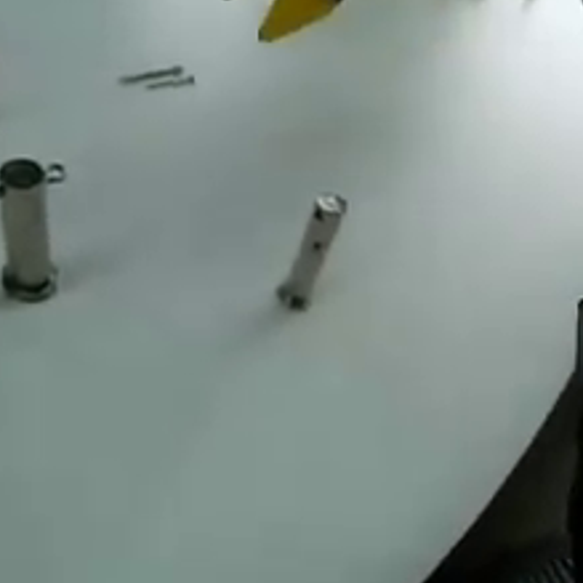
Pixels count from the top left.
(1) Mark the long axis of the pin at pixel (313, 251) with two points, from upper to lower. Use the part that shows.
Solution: (335, 194) and (290, 308)
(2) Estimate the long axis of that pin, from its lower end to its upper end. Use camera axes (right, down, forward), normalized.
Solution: [0.25, -0.65, -0.71]
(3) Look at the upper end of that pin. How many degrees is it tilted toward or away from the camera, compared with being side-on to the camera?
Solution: Toward by 42°.
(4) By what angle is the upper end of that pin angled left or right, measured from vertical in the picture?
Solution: Right by 22°.
